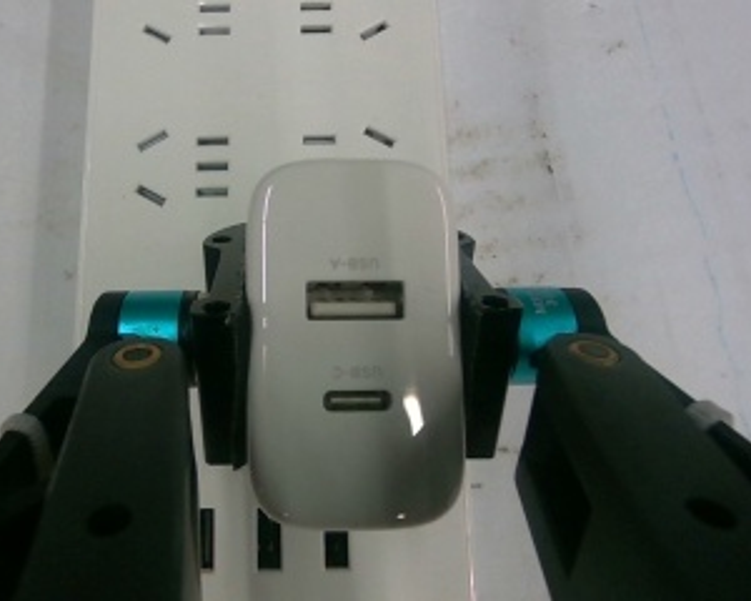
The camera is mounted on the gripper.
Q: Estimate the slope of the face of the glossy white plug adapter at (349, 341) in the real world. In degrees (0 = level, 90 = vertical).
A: 3 deg
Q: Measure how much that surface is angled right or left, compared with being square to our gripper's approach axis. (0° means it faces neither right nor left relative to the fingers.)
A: left by 3 deg
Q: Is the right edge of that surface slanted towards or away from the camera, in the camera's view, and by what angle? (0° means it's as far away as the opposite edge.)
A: away from the camera by 4 deg
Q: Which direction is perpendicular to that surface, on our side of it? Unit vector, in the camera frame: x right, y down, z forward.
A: (0.12, -0.14, -0.98)
